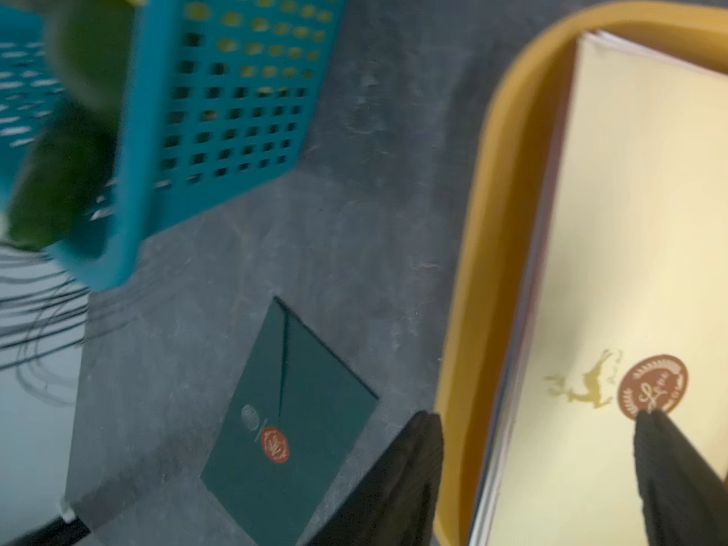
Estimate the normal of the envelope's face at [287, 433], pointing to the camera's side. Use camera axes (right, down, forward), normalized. [-0.66, 0.29, -0.69]
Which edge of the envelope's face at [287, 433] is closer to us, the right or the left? right
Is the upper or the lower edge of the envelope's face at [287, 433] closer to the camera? upper
